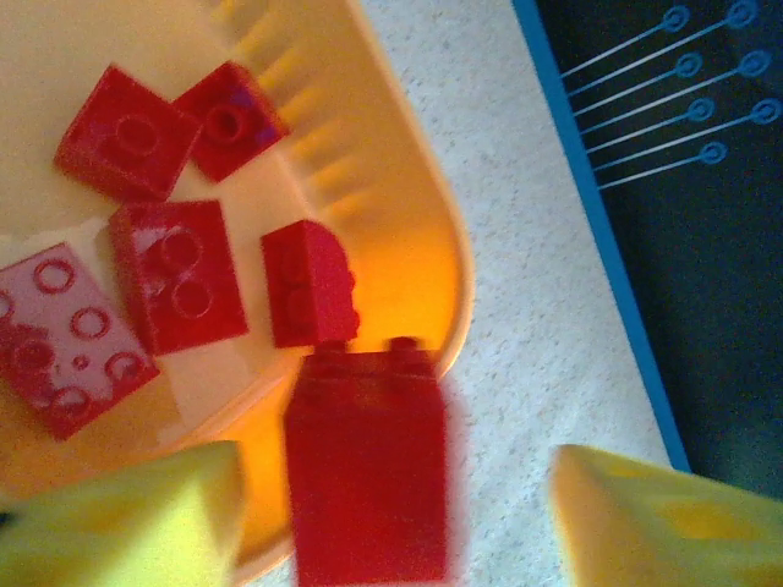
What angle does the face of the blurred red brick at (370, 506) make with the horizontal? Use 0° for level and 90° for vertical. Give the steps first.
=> Normal (right, down, forward): (0.01, 0.04, -1.00)
Up: (0.68, -0.14, -0.72)
Result: 44 degrees.
